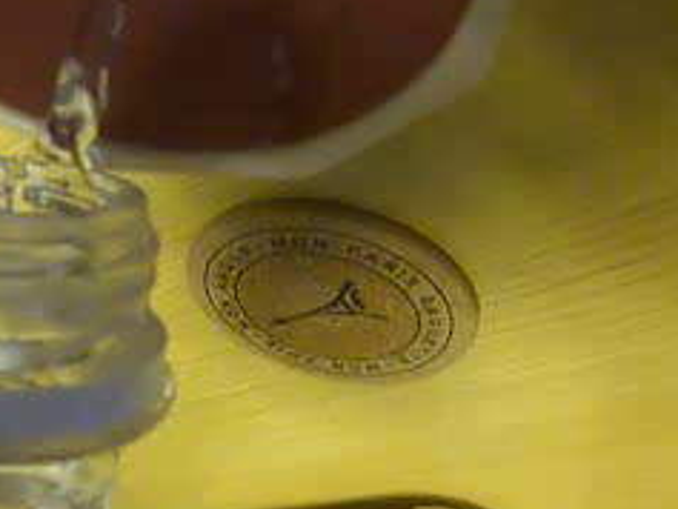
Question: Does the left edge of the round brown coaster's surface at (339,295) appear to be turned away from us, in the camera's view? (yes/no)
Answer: Yes

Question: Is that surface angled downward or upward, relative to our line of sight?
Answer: Down

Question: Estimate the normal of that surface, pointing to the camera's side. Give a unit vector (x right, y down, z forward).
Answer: (-0.23, 0.74, -0.63)

